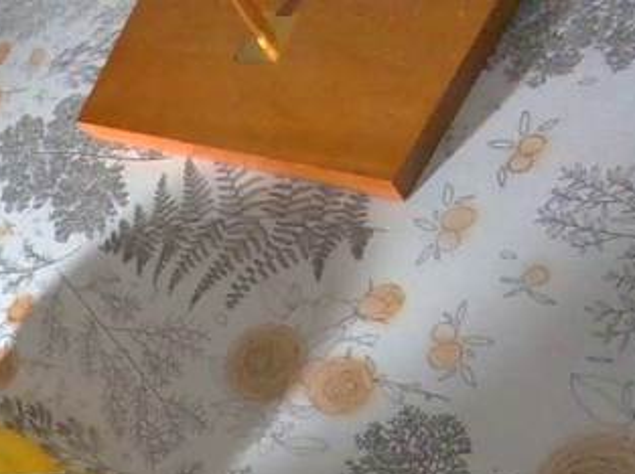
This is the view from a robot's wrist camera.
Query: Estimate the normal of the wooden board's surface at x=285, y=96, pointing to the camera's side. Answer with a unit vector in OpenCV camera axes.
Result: (-0.38, -0.44, -0.81)
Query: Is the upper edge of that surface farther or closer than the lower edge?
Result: farther
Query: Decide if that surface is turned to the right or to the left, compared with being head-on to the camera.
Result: to the left
